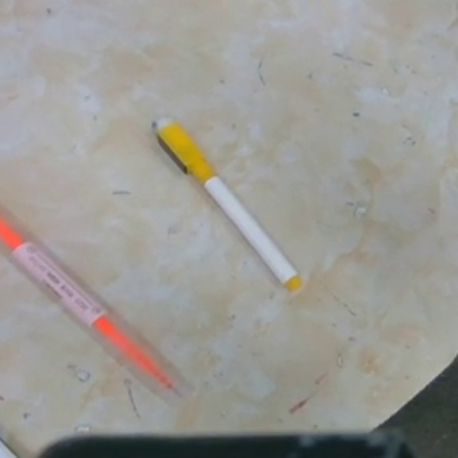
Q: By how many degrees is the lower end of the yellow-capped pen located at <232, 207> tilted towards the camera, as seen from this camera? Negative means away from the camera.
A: 16
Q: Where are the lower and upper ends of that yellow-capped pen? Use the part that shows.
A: <299, 287> and <158, 120>
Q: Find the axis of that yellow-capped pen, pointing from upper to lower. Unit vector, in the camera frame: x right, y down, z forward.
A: [0.59, 0.77, -0.25]
